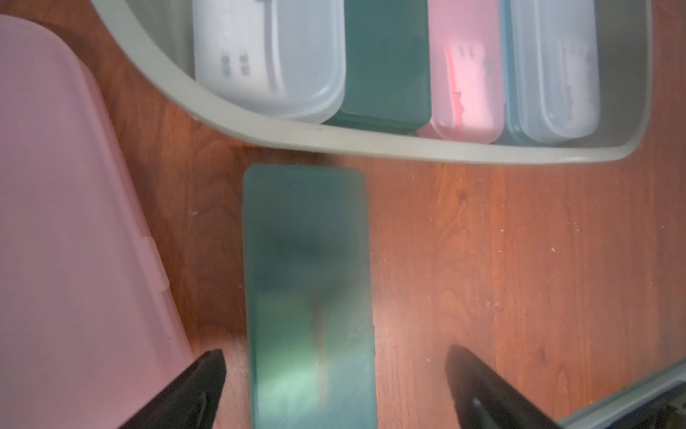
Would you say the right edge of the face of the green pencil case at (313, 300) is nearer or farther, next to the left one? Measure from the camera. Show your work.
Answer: Normal (right, down, forward): [0.34, -0.05, -0.94]
Result: Farther
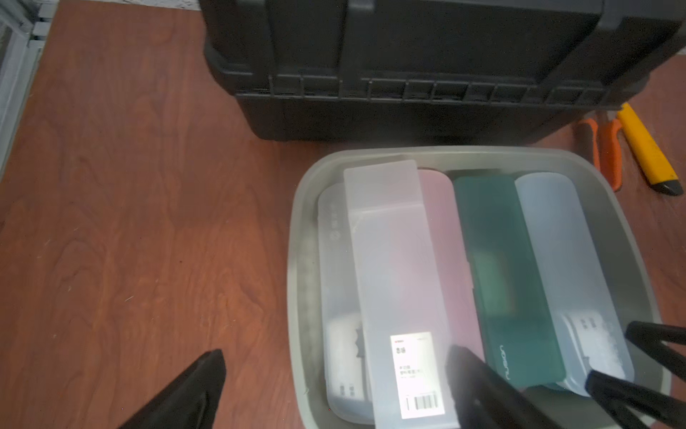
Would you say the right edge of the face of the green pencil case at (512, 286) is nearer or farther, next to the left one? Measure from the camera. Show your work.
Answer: Normal (right, down, forward): [0.11, -0.29, -0.95]
Result: Farther
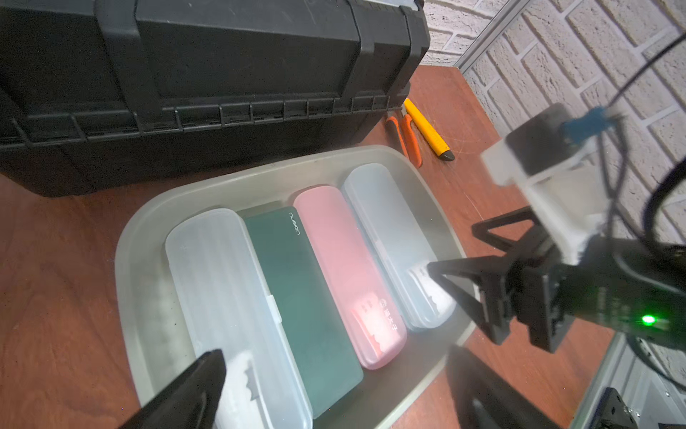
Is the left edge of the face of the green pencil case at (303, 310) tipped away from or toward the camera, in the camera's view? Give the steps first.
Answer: Normal (right, down, forward): [0.48, -0.43, -0.77]
Result: Toward the camera
